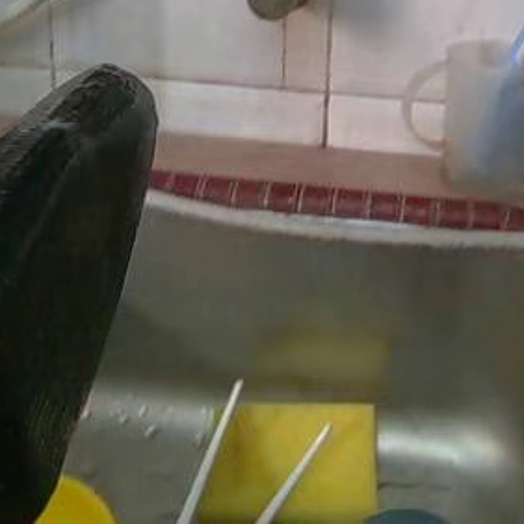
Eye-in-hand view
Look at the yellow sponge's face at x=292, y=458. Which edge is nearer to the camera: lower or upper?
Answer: lower
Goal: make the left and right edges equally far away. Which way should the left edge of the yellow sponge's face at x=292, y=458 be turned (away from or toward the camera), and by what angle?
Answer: turn it toward the camera by 2 deg
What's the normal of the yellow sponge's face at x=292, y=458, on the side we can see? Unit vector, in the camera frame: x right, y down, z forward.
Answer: (-0.05, -0.71, -0.71)
